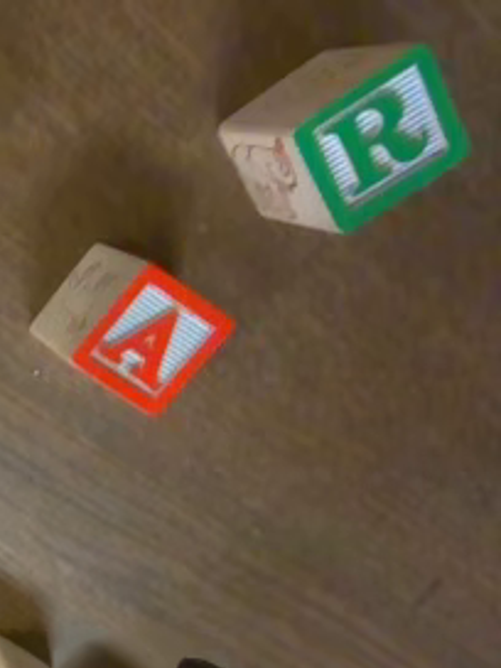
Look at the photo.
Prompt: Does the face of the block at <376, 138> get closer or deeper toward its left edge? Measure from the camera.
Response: Closer

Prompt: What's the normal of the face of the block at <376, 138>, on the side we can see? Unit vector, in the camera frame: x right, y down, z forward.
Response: [0.49, 0.26, -0.83]

